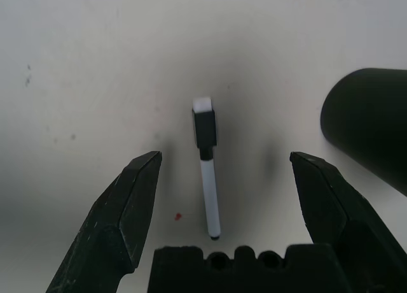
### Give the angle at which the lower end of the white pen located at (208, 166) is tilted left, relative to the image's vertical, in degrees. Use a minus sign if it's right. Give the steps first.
Ends: lower (214, 239); upper (202, 97)
Result: -5

